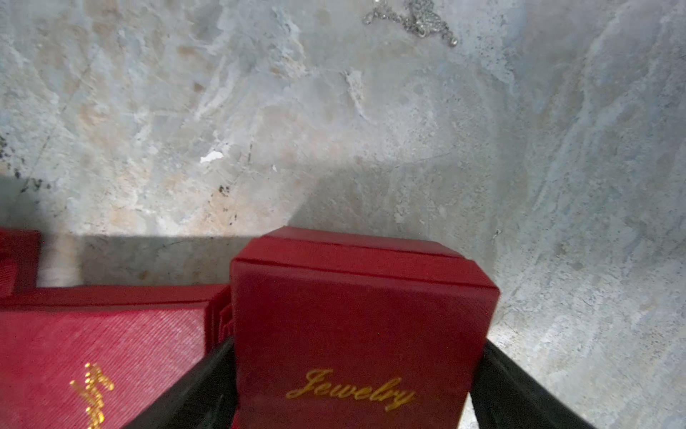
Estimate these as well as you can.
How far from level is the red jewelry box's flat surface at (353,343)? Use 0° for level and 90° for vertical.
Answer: 11 deg
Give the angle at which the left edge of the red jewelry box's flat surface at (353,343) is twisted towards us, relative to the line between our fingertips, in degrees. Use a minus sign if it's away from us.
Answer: 2
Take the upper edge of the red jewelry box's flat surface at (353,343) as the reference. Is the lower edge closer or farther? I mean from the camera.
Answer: farther
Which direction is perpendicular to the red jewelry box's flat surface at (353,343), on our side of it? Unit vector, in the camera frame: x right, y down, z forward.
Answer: [0.00, 0.23, -0.97]
